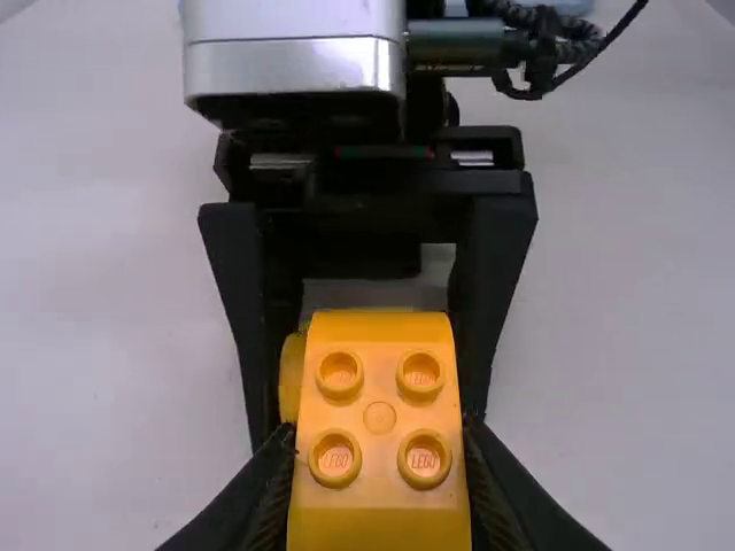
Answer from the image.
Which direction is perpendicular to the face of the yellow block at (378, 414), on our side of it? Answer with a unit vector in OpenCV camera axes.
(-0.04, -0.55, -0.83)
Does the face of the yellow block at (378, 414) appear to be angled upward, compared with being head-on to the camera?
yes
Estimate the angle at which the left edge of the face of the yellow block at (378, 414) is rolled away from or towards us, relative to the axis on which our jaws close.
away from us by 1°
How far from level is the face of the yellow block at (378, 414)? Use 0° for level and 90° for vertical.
8°
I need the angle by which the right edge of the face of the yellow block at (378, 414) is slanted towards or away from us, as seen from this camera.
towards us by 1°
